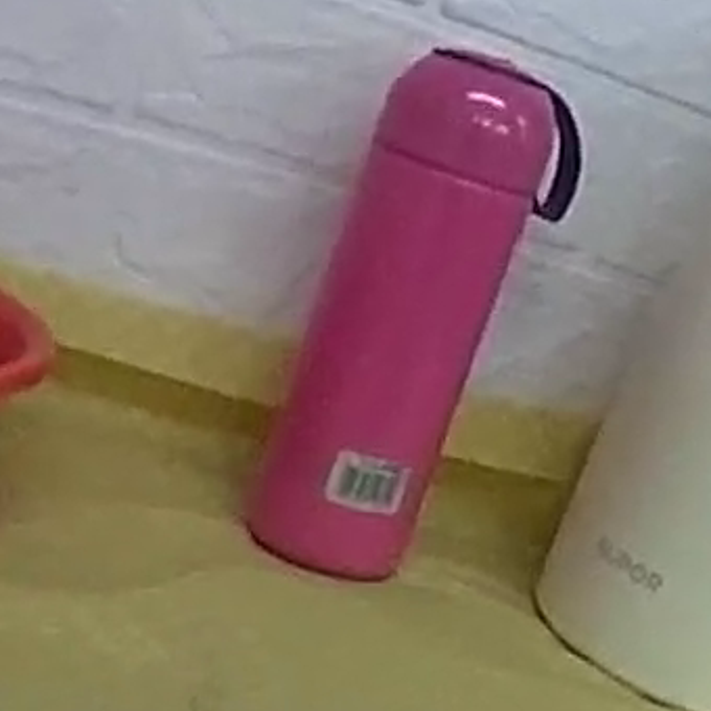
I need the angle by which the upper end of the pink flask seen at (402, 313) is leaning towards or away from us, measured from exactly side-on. 7° towards
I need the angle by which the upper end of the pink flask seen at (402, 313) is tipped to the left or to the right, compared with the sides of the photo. 20° right
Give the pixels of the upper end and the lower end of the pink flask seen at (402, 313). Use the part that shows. (495, 60) and (314, 569)
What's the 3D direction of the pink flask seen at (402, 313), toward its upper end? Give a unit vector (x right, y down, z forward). (0.31, -0.94, -0.16)
